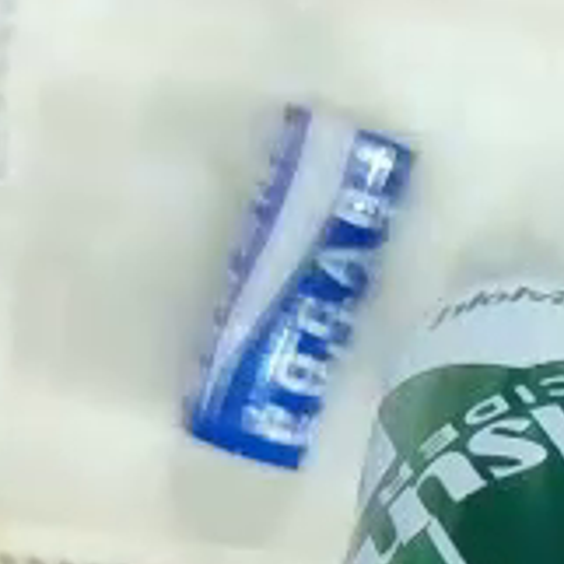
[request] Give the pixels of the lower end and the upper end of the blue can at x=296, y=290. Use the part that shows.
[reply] x=239, y=459 and x=356, y=122
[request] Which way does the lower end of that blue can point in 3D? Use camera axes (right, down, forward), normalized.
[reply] x=-0.33, y=0.94, z=0.04
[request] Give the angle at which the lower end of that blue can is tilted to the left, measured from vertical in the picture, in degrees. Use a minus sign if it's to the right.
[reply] 19
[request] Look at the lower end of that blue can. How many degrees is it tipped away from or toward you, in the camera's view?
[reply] 3° away
